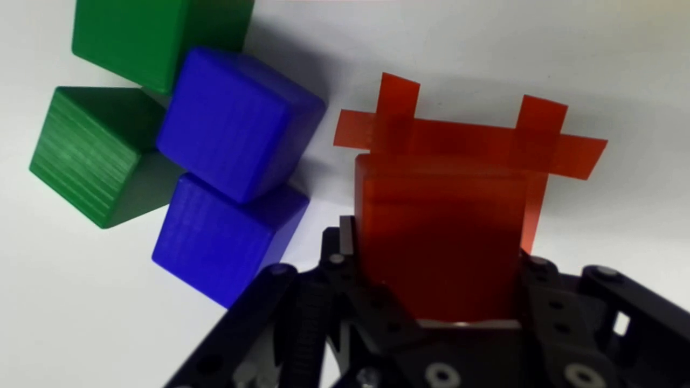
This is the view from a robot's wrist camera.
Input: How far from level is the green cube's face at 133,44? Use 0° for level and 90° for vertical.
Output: 0°
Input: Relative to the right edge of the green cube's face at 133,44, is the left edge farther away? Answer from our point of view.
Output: yes
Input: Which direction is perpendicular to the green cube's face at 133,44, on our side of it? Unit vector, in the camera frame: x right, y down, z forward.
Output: [-0.25, 0.26, -0.93]
